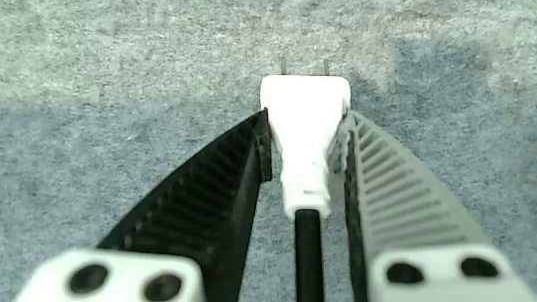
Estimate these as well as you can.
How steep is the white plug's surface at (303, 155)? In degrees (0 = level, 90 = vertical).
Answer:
68°.
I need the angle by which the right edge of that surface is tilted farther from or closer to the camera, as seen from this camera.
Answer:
Closer by 4°.
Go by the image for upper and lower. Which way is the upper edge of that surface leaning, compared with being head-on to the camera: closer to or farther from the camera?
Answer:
Farther.
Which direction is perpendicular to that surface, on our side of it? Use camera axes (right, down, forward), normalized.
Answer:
(-0.12, -0.58, -0.80)
